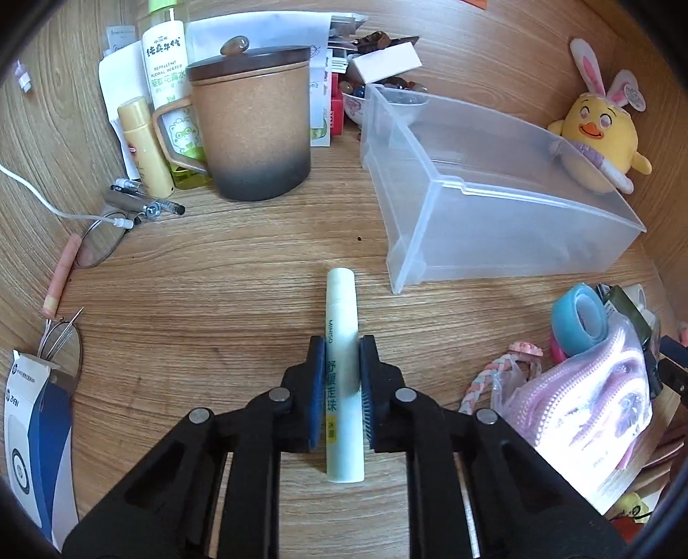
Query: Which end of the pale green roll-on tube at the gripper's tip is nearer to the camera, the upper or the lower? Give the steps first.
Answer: Ends: upper (x=341, y=268); lower (x=345, y=482)
Axis, lower to upper (right, down, forward): [-0.02, -0.79, 0.61]
Result: Lower
